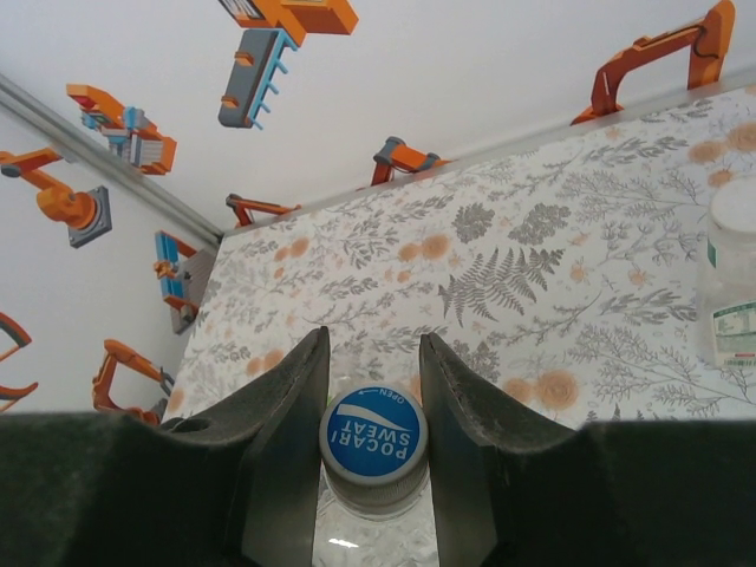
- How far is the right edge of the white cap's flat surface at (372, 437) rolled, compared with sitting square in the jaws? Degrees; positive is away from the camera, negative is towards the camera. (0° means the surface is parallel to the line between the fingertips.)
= -5
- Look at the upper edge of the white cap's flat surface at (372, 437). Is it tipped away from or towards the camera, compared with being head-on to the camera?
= away from the camera
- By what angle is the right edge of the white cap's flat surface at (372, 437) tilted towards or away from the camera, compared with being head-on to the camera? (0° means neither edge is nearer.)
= towards the camera by 6°
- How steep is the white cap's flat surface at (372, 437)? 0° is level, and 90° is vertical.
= 28°
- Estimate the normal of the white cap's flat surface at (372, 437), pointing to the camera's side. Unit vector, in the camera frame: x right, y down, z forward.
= x=-0.09, y=-0.69, z=-0.72
